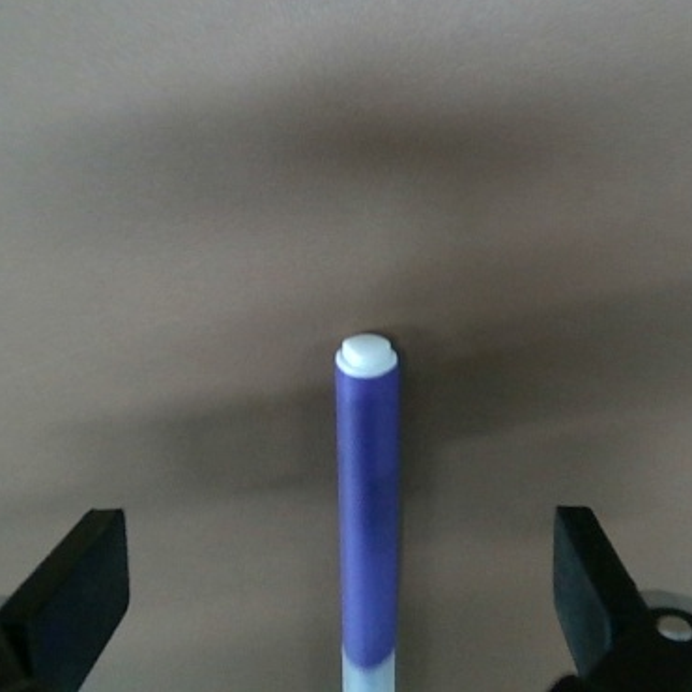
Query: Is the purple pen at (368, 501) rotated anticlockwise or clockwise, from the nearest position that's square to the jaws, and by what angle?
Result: clockwise by 1 degree
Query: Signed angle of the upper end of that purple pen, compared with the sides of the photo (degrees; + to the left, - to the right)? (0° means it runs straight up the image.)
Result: 0
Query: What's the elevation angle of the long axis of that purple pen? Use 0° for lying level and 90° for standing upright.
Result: 1 degree
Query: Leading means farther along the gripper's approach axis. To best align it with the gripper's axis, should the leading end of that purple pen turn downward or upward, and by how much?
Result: turn it upward by 75 degrees
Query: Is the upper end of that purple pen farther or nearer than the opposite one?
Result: nearer
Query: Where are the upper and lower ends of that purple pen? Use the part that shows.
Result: (367, 335) and (370, 691)
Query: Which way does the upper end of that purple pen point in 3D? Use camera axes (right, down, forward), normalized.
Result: [-0.02, -0.89, -0.45]
